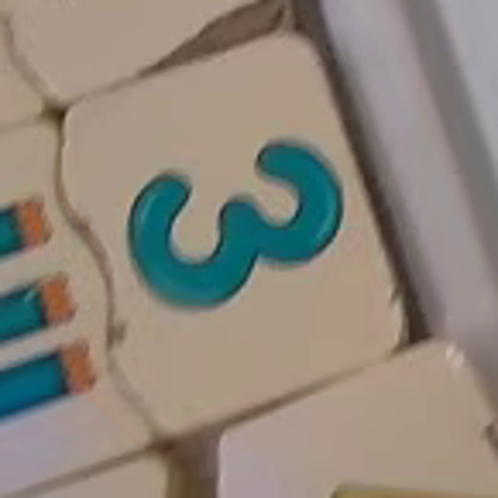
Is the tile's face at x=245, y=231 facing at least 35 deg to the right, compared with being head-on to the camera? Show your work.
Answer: Normal (right, down, forward): [-0.29, -0.28, -0.92]
Result: No.
